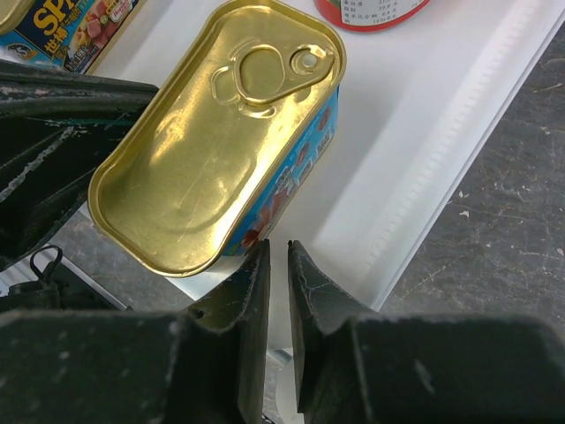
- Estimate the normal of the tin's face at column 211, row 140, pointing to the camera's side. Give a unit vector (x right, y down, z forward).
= [-0.15, -0.20, -0.97]
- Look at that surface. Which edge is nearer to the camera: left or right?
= The right edge
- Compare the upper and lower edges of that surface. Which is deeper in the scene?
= The upper edge
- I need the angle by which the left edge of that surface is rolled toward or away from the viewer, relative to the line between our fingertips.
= Away from the viewer by 9 degrees
